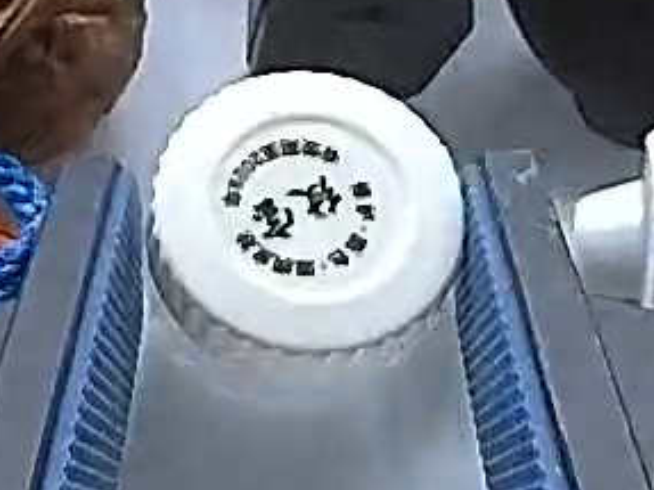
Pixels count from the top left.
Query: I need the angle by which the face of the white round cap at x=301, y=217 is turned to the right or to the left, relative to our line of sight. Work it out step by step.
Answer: Normal (right, down, forward): x=0.15, y=-0.39, z=-0.91
Result: Right by 9°
